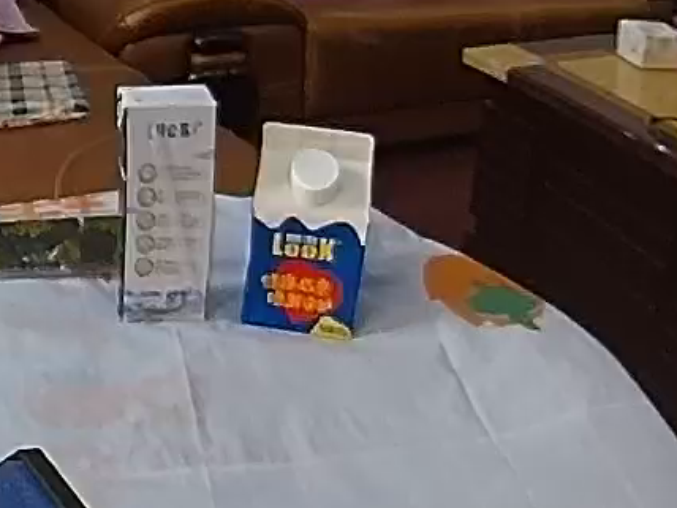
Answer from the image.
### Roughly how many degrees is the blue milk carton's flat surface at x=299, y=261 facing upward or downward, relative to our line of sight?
24° downward

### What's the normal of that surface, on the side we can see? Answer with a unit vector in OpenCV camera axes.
x=-0.01, y=0.41, z=-0.91

